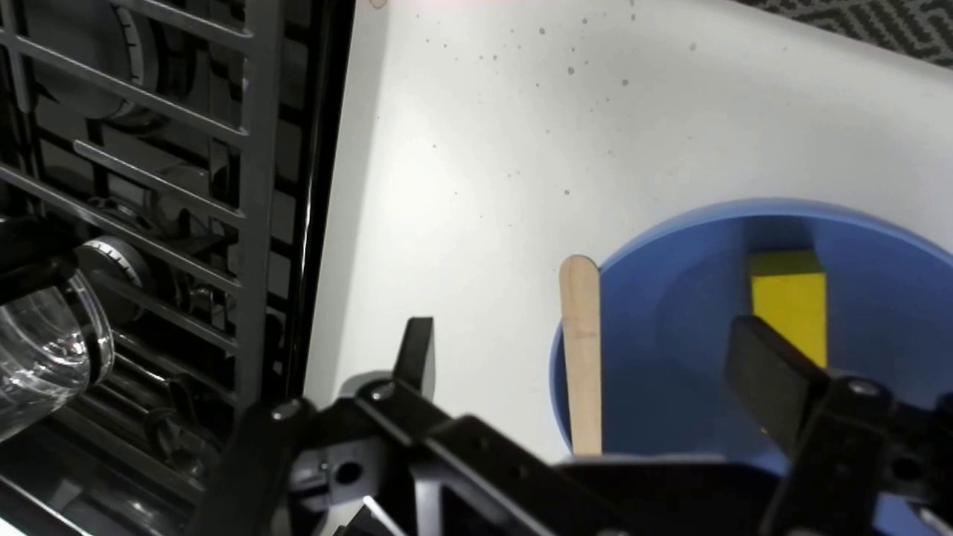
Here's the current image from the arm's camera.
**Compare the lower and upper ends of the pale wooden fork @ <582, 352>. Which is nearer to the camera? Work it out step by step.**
Ends: upper <577, 254>; lower <587, 456>
Axis, lower to upper (right, down, forward): x=-0.12, y=-0.91, z=-0.40
Result: Upper.

